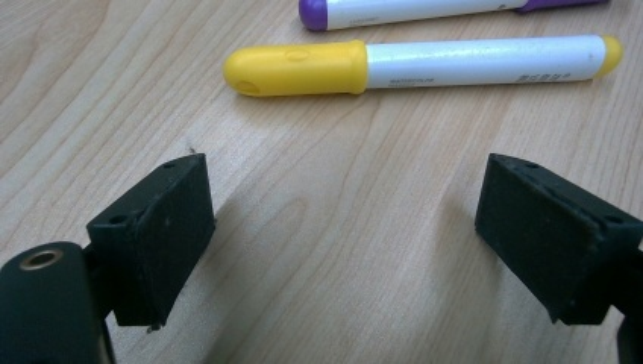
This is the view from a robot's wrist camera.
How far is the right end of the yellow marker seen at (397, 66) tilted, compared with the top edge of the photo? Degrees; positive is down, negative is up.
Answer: -3
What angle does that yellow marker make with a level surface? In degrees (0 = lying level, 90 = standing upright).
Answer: 1°
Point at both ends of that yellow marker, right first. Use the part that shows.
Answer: (622, 54) and (224, 76)
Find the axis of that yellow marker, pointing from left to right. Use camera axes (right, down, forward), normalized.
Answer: x=1.00, y=-0.08, z=0.06
